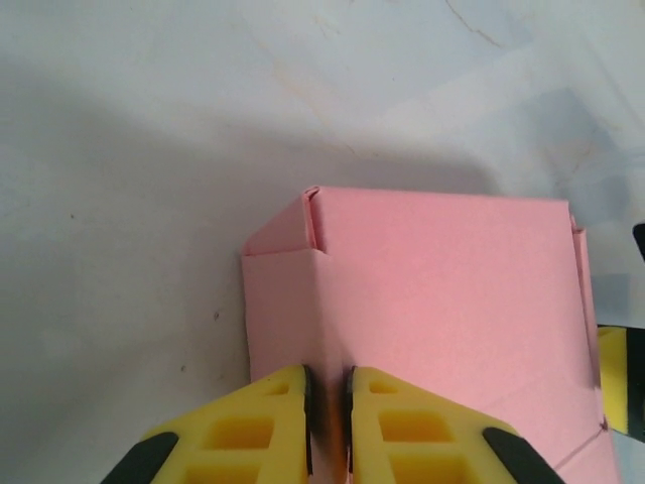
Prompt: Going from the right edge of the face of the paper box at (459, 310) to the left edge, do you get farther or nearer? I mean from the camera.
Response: nearer

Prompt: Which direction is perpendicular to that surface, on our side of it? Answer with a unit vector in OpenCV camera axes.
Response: [0.58, -0.10, -0.81]

